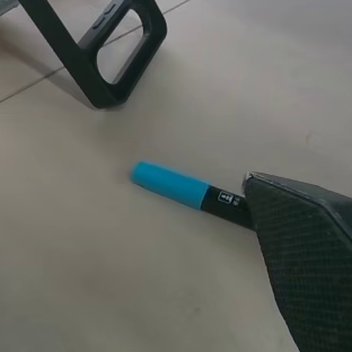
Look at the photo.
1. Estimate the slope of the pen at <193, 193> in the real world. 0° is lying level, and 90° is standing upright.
2 degrees
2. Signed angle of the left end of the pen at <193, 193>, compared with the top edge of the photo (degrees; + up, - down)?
23
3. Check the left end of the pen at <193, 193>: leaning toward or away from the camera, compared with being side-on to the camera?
away
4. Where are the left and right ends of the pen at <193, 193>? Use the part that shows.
<134, 168> and <256, 219>
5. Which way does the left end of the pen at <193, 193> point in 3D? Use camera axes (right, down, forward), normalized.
x=-0.90, y=-0.38, z=0.24
